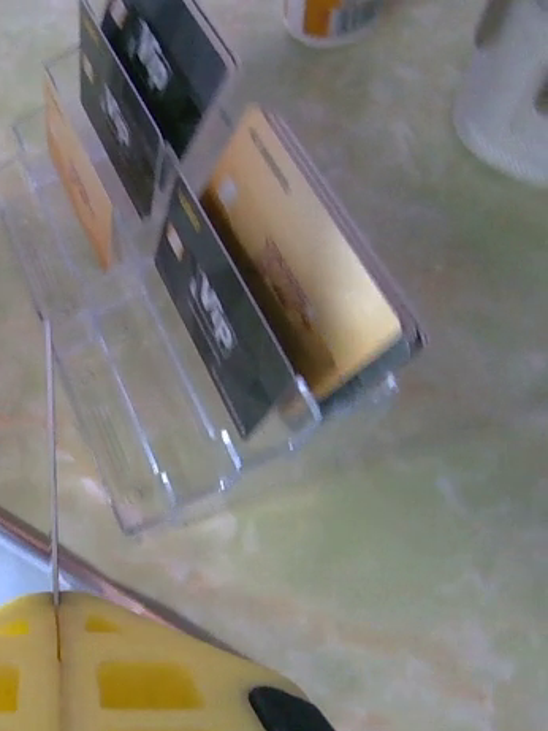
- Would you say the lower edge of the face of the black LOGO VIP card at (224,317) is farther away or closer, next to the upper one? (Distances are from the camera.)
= Farther away.
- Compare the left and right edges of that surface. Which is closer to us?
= The right edge.
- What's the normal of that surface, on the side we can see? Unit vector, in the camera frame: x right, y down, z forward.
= [-0.83, 0.27, -0.48]
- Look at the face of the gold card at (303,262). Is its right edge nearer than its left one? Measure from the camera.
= Yes.
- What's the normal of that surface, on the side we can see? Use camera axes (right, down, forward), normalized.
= [-0.75, 0.15, -0.65]
